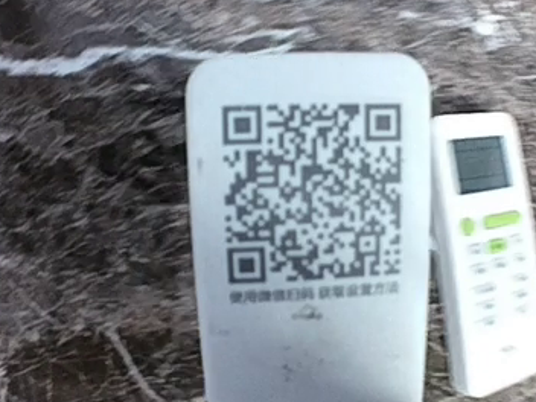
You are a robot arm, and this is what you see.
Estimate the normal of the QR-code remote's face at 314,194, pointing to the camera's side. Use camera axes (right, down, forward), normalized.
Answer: x=0.04, y=0.14, z=-0.99
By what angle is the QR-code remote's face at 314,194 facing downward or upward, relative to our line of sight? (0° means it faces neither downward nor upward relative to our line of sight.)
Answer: down by 8 degrees
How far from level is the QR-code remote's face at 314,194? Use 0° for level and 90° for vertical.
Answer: 20 degrees
